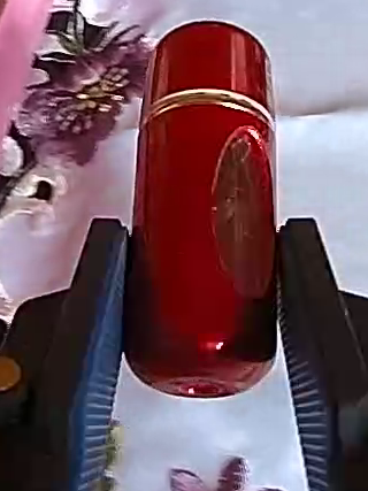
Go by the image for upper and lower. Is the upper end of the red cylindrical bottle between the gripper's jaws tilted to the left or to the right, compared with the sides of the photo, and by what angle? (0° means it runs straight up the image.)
3° to the right
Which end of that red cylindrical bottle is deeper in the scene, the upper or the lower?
The upper end
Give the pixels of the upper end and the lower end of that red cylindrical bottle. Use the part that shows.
column 216, row 21 and column 194, row 398
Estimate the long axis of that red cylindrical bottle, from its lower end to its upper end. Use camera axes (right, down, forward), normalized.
x=0.07, y=-0.92, z=0.39
